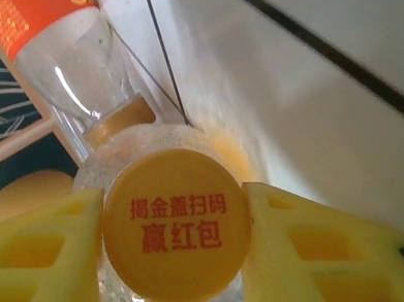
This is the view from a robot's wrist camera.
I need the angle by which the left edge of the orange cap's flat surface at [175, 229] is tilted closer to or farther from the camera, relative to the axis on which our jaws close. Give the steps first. Normal (right, down, forward): (0.05, -0.07, -1.00)
Line between the fingertips: (1.00, -0.03, 0.07)
Result: Farther by 1°
